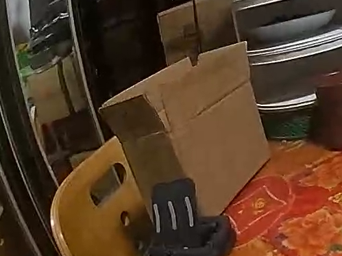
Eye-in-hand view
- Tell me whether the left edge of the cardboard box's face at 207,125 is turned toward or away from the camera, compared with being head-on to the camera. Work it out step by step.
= Normal (right, down, forward): [0.70, -0.10, -0.71]
Result: Toward.
